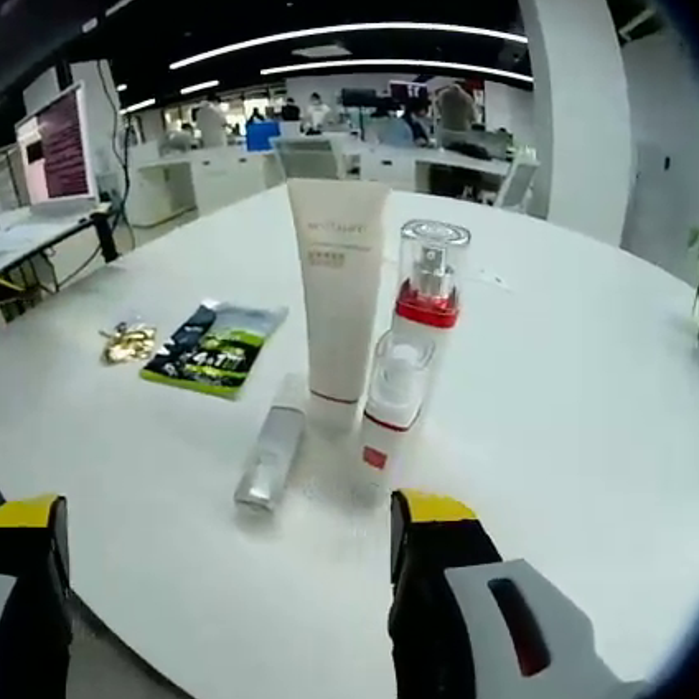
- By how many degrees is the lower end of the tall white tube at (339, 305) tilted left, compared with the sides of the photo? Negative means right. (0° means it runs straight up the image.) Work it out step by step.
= Ends: lower (333, 432); upper (335, 177)
Result: 0
